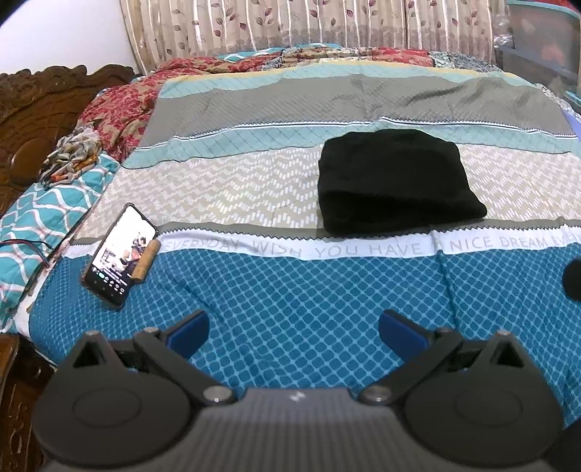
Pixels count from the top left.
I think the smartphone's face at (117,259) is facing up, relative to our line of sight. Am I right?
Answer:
Yes
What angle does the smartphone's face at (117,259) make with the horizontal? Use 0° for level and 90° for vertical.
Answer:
71 deg
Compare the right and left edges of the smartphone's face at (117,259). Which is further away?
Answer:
Right
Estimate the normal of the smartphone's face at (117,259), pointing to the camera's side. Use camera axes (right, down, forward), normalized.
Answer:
(0.87, -0.29, -0.40)
